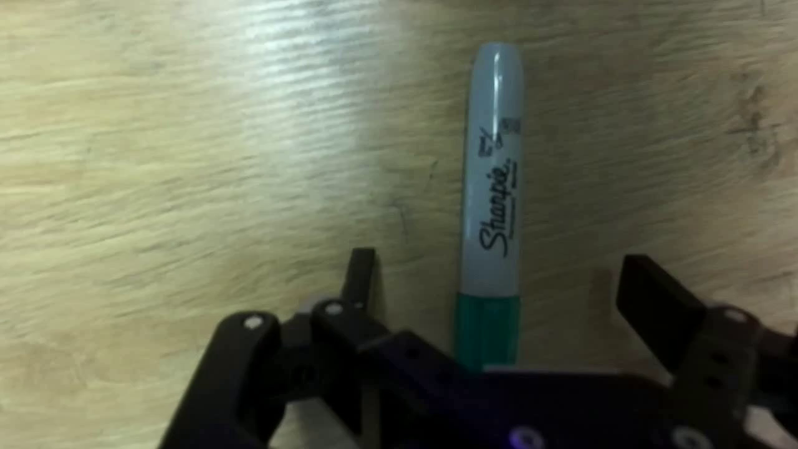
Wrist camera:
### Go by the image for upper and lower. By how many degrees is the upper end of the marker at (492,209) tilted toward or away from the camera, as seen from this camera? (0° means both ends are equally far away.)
Toward by 2 degrees.

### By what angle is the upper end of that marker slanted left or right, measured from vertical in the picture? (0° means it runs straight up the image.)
Right by 2 degrees.

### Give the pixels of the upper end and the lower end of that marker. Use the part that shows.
(499,42) and (486,371)

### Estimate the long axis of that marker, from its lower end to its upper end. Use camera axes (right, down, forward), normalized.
(0.03, -1.00, -0.07)

